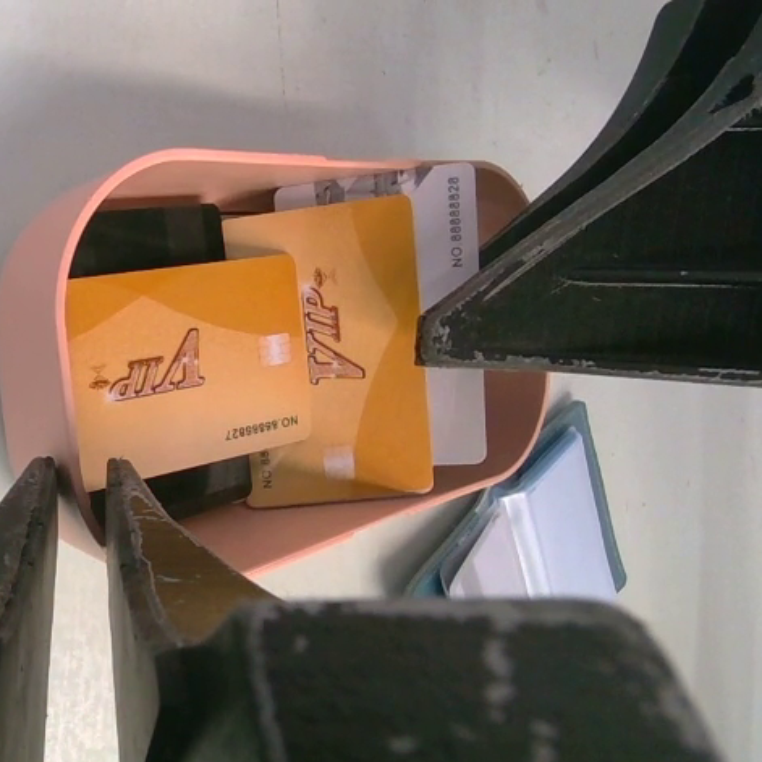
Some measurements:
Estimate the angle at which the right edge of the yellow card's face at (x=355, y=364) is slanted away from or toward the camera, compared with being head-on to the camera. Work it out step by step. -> Normal (right, down, forward): x=0.19, y=0.10, z=-0.98
Result: Away by 9°
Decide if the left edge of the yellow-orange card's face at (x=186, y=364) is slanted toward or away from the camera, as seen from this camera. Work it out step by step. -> Normal (right, down, forward): x=0.71, y=0.05, z=-0.70
Result: Toward
